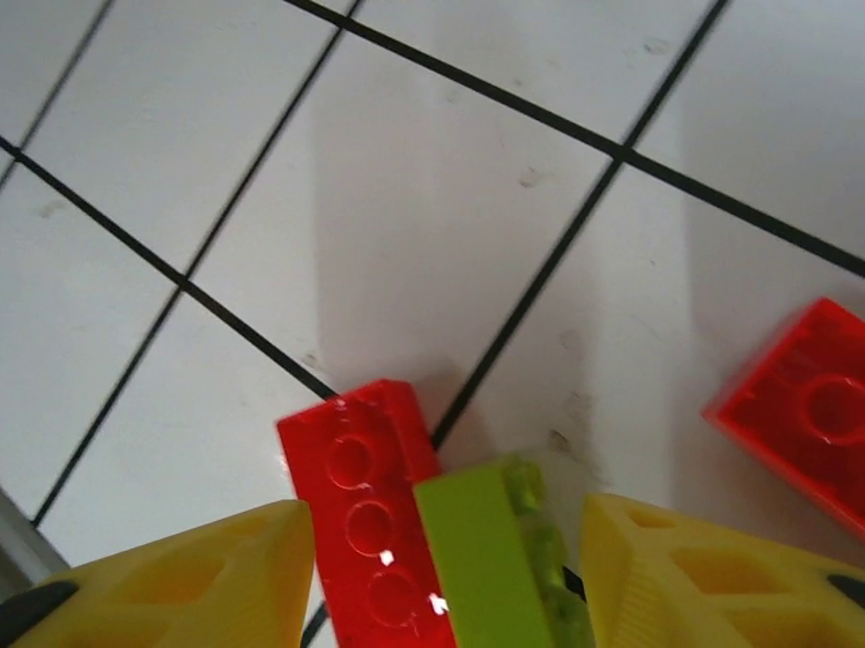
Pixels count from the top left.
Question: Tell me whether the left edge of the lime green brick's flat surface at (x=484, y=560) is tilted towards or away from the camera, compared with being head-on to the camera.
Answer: away from the camera

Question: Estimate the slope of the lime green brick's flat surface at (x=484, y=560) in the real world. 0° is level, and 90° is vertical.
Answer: 3 deg

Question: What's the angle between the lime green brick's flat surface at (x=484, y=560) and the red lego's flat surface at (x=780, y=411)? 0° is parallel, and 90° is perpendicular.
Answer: 4 deg

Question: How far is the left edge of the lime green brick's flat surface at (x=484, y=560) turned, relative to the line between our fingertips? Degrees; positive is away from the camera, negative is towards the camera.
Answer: 13

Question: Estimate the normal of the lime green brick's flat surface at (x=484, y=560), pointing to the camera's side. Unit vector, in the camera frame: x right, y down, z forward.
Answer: [-0.24, -0.17, -0.96]

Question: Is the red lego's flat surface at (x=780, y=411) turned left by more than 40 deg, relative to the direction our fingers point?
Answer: nope

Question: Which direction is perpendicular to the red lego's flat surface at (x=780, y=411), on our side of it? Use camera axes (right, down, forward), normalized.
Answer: [-0.25, -0.10, -0.96]

